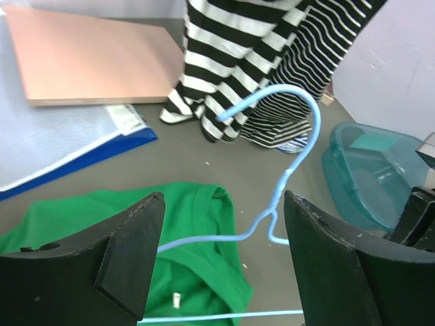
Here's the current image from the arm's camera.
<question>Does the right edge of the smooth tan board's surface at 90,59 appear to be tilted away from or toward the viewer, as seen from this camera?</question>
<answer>away</answer>
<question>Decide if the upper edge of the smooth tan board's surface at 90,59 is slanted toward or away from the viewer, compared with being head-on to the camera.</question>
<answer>away</answer>
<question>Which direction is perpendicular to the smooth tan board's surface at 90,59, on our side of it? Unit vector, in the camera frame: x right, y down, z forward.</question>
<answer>[0.40, -0.58, -0.71]</answer>
